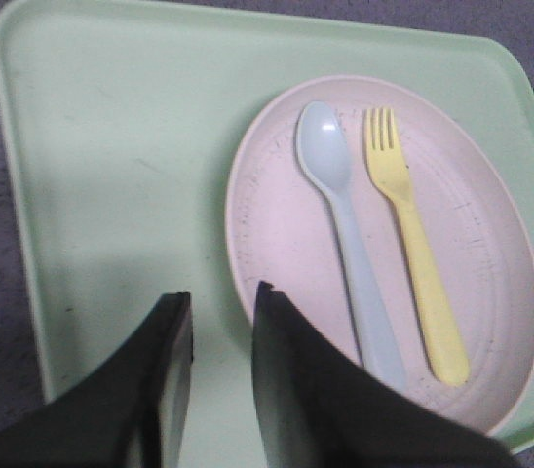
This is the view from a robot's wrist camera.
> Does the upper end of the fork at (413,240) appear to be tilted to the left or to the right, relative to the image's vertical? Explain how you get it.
Ends: upper (373,108); lower (458,385)
Result: To the left
